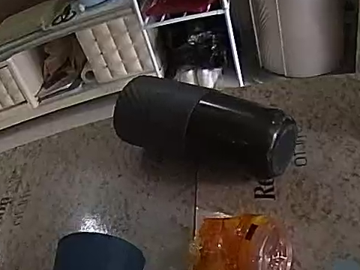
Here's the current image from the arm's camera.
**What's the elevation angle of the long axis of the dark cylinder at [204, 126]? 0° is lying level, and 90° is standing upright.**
5°.

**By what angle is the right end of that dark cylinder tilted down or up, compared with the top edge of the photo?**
Down by 12°.

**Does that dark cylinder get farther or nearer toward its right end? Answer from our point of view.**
Nearer.

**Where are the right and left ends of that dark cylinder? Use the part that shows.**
[294, 148] and [114, 110]

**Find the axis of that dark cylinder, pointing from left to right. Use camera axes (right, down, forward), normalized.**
(0.84, 0.20, -0.50)

